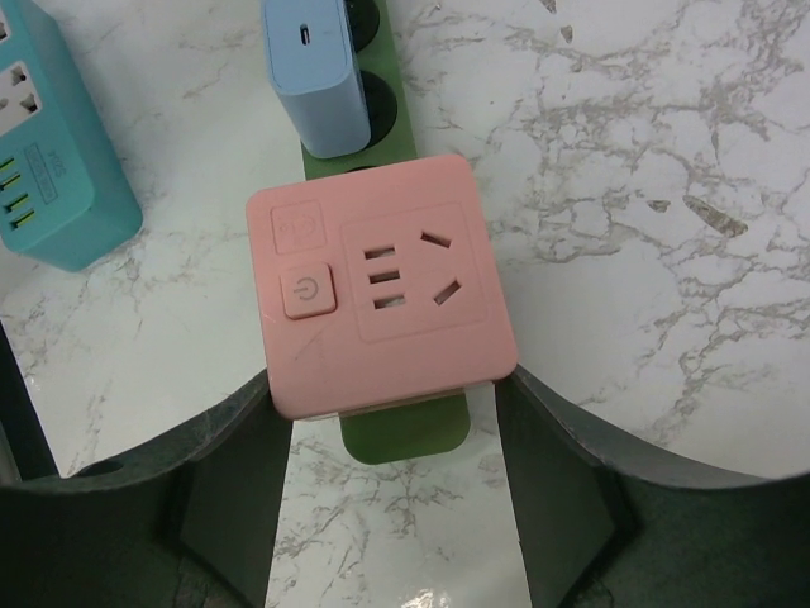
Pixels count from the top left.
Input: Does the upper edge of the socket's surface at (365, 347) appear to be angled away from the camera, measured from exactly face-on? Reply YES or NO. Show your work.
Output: Normal (right, down, forward): [-0.02, -0.25, -0.97]
Result: YES
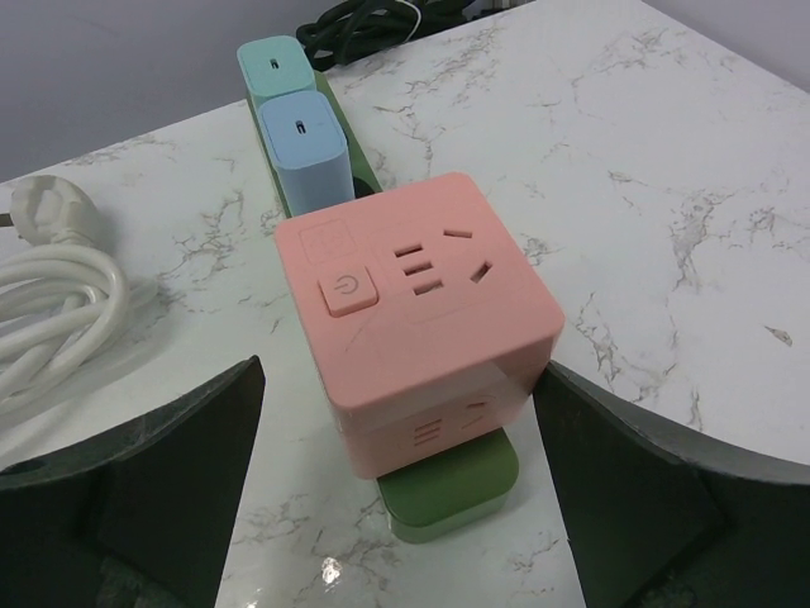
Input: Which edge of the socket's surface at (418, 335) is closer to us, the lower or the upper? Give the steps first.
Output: Normal (right, down, forward): [0.02, -0.54, -0.84]
Result: lower
